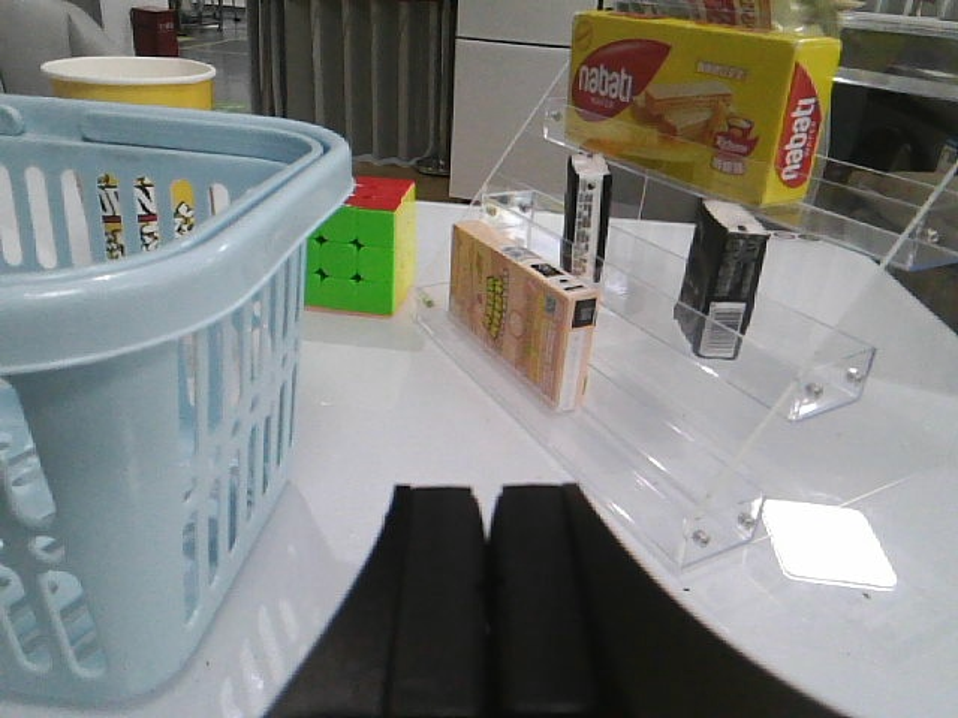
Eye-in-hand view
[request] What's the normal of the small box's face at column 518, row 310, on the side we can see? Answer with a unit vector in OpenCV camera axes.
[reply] [-0.87, 0.19, -0.45]
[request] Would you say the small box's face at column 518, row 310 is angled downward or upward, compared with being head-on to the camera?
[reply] Down
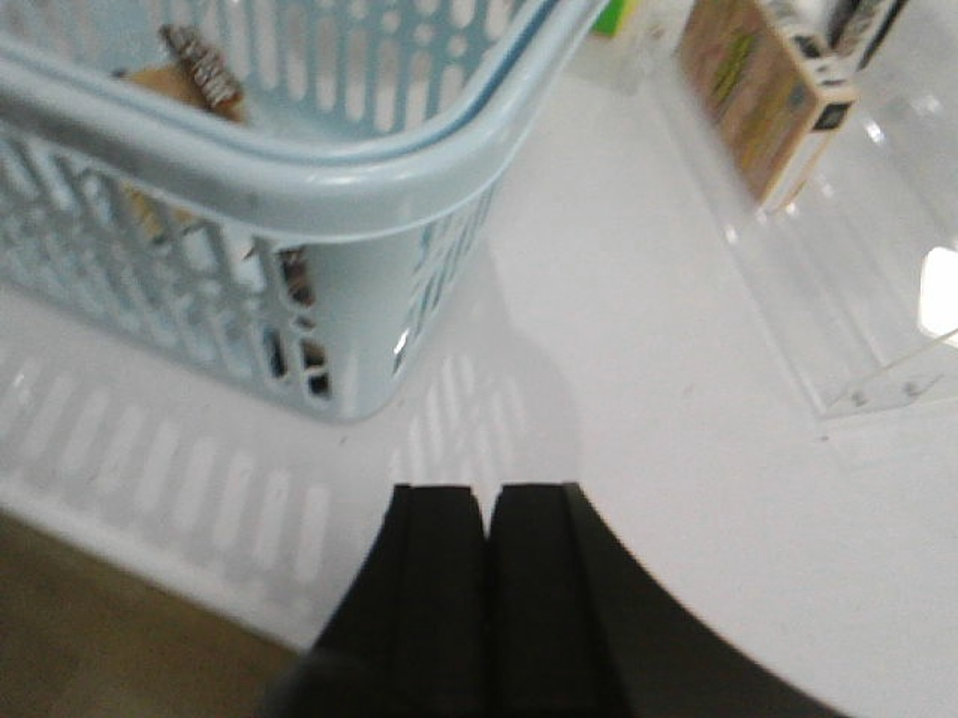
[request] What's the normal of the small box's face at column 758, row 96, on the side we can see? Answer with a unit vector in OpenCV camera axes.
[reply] [-0.97, 0.11, -0.19]
